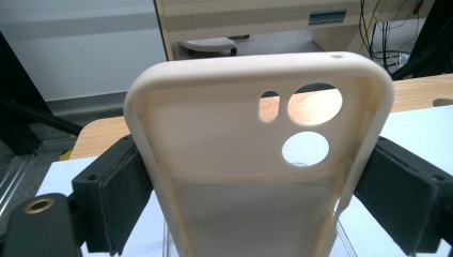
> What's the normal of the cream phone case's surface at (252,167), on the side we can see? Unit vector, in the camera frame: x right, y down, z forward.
x=0.00, y=0.51, z=-0.86
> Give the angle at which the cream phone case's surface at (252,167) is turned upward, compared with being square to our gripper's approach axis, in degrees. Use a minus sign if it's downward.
-13
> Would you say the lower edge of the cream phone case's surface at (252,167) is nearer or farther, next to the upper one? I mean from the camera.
Farther
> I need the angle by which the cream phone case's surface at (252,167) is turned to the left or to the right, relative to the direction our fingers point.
0 degrees
